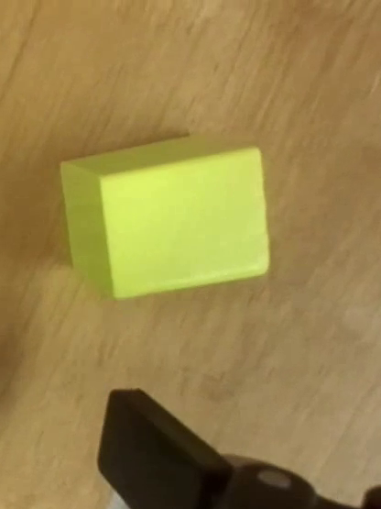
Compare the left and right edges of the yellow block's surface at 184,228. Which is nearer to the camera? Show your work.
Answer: Normal (right, down, forward): (0.42, 0.08, -0.90)
Result: Left
